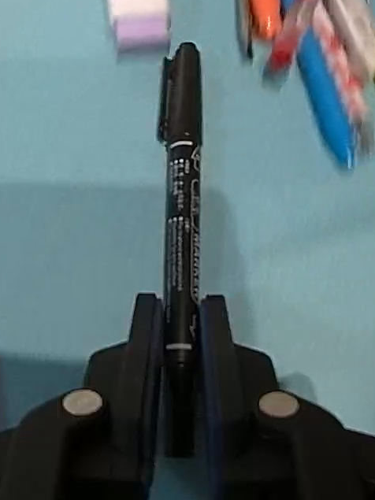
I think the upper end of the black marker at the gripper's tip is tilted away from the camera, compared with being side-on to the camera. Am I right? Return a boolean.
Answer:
true
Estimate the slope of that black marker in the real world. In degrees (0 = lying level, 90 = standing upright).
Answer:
2 degrees
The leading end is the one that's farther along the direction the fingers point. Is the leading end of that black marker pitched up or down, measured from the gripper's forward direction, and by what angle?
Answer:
up by 45 degrees
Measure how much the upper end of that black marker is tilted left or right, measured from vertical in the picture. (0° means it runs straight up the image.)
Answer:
right by 1 degree
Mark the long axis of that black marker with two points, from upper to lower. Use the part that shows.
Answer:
[186, 42] and [179, 456]
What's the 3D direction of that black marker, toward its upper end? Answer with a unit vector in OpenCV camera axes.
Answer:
[0.01, -0.93, 0.37]
